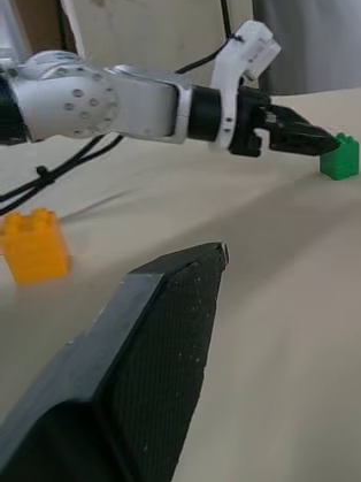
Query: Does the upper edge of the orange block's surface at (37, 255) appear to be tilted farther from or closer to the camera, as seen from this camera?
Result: Closer
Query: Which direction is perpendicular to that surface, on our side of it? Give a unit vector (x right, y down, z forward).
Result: [0.20, 0.48, -0.85]
